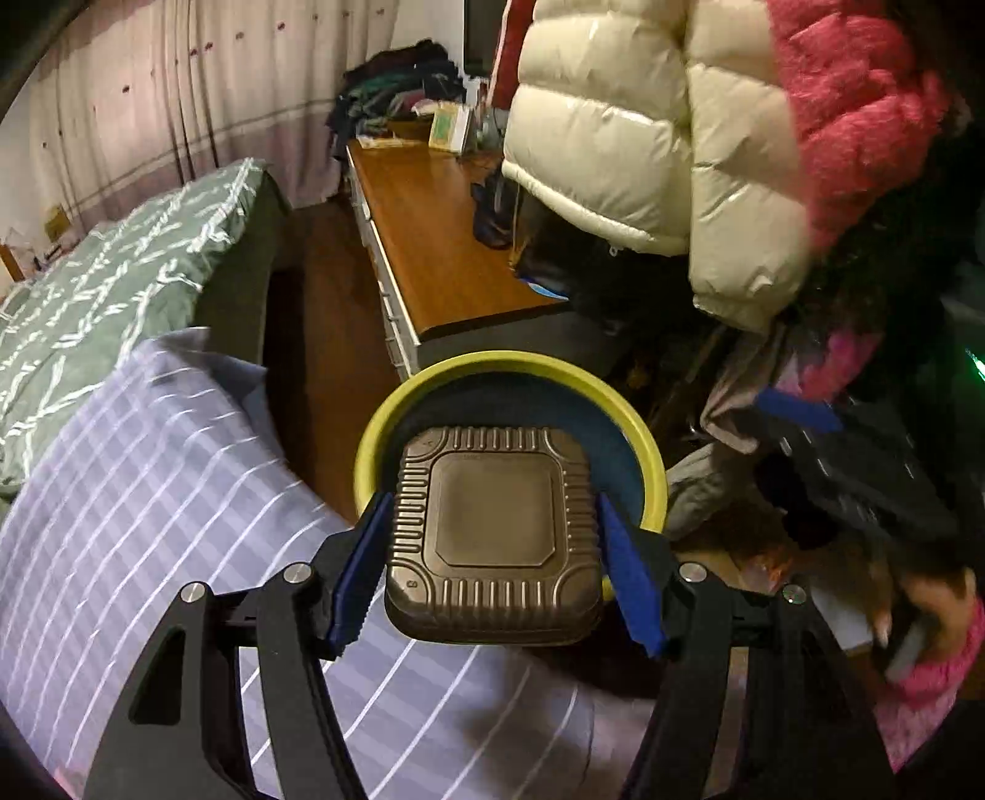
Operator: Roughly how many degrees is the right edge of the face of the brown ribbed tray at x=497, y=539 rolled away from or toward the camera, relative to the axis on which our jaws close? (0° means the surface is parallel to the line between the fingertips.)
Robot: toward by 1 degree
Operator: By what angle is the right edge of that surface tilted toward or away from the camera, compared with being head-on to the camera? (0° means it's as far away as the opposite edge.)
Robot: away by 1 degree
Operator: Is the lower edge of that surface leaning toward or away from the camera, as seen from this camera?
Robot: toward
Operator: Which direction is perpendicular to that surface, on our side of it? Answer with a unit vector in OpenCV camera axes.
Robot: (0.00, -0.65, -0.76)
